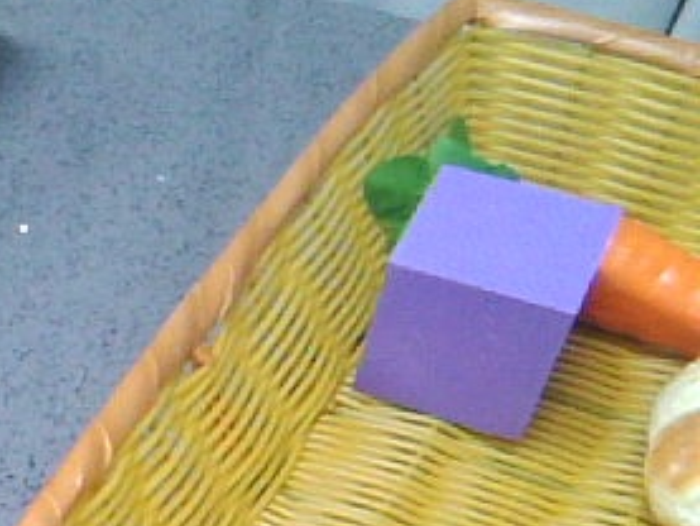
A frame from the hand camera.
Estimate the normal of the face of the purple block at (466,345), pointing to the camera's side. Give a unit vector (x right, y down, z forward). x=-0.28, y=0.56, z=-0.78
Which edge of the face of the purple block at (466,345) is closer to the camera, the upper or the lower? upper
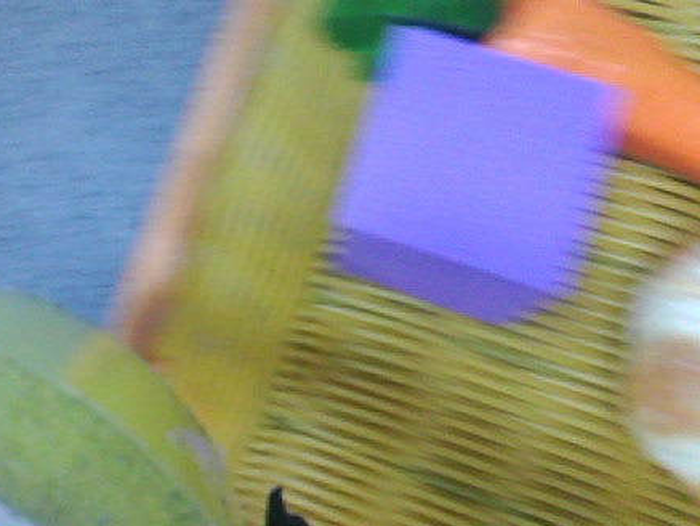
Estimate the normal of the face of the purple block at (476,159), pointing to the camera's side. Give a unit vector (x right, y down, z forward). x=0.08, y=-0.21, z=-0.97
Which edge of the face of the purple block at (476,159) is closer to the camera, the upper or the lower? lower
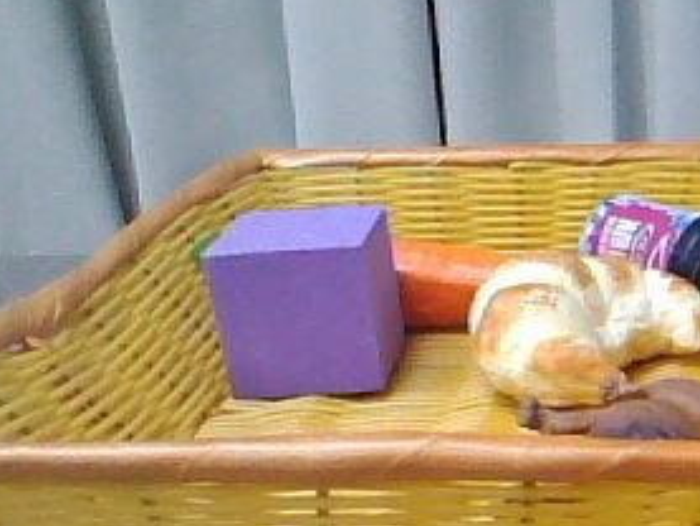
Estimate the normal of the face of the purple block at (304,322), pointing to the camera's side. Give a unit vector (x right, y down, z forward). x=-0.16, y=0.30, z=-0.94
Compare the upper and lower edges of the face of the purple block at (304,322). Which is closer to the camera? upper
